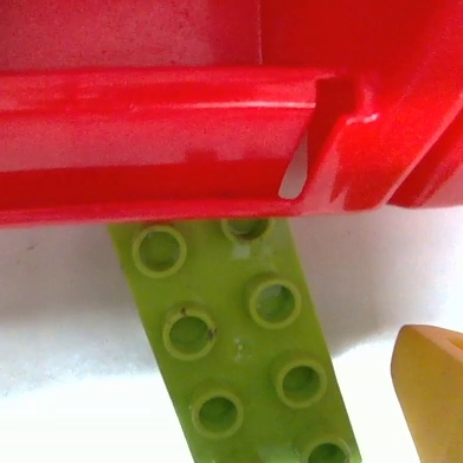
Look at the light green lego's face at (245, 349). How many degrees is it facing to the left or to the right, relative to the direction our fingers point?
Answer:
To the right by 6 degrees.
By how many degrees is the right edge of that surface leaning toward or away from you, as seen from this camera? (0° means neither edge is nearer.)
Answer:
Away from me by 15 degrees.
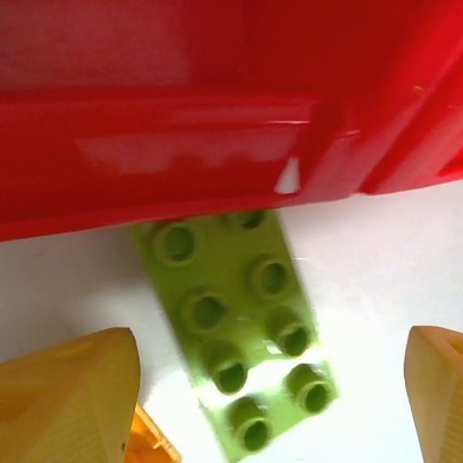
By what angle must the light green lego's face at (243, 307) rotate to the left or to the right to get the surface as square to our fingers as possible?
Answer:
Turn it to the left by 26 degrees.
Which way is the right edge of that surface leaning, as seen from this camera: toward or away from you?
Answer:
Away from me.
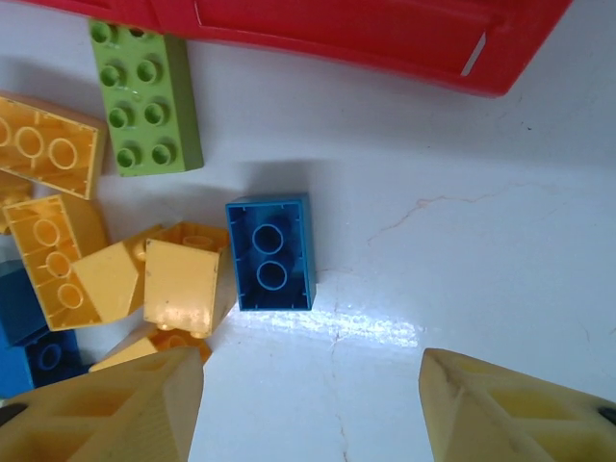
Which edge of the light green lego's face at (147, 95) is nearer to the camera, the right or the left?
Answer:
The right edge.
